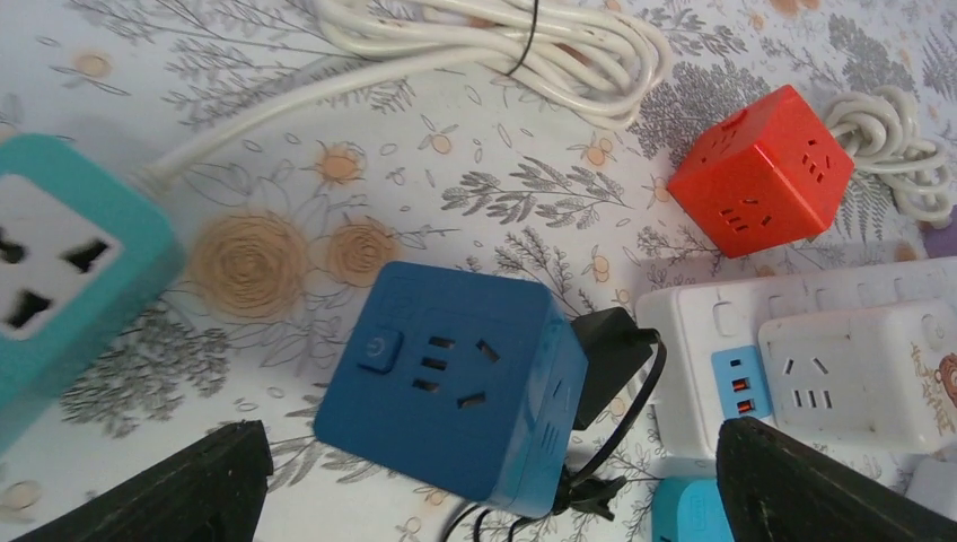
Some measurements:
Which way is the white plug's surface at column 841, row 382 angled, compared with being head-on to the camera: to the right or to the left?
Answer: Left
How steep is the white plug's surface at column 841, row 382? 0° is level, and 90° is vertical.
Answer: 89°
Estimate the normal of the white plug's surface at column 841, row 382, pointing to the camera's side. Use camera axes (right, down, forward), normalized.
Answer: [-0.89, 0.07, -0.45]
